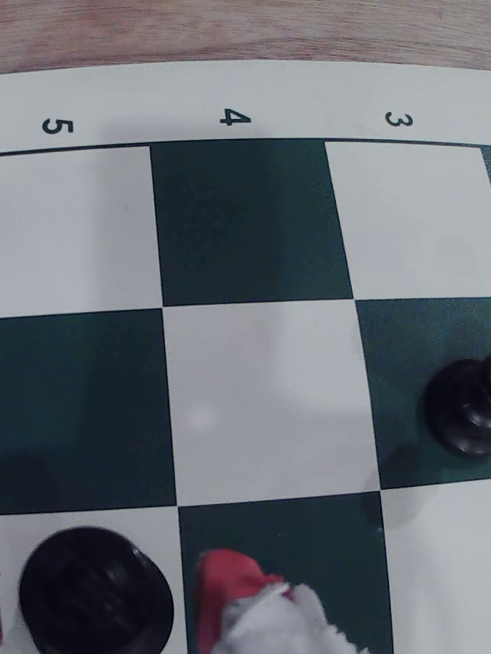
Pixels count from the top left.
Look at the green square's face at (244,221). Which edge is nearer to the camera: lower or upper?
lower
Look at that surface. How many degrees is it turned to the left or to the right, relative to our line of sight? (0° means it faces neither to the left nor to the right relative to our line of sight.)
right by 8 degrees
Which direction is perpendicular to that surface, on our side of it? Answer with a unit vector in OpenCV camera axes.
(0.12, -0.38, -0.92)
